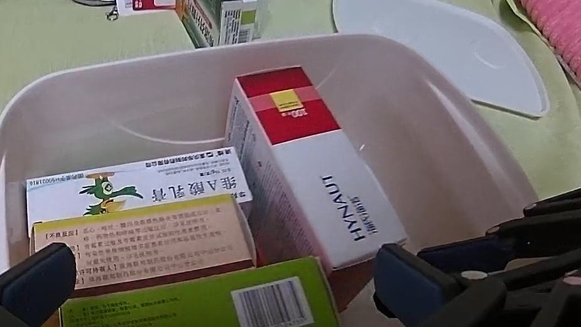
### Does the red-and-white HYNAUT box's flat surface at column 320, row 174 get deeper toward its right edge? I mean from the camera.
yes

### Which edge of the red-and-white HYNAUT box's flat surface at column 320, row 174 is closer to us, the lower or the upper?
lower

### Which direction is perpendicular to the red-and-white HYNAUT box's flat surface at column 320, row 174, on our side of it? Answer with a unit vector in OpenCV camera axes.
x=0.20, y=-0.59, z=-0.78

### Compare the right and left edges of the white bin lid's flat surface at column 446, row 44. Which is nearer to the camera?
left

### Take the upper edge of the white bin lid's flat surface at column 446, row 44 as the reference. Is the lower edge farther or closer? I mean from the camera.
closer

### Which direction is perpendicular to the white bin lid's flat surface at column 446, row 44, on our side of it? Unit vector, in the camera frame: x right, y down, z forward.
x=0.21, y=-0.64, z=-0.74

